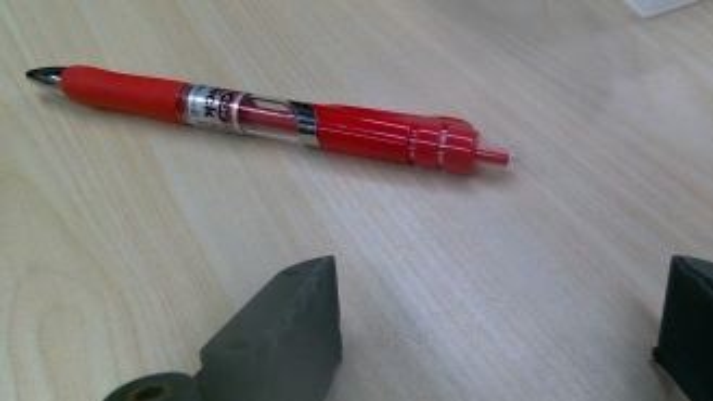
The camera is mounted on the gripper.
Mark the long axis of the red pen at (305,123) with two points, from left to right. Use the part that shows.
(27,78) and (509,155)

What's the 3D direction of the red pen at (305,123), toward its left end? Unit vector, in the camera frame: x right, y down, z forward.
(-0.93, -0.16, 0.34)

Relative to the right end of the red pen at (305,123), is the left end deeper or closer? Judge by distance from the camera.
Deeper.

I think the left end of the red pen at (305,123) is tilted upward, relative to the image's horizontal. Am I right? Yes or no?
Yes.

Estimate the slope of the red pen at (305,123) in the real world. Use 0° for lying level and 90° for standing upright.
0°.

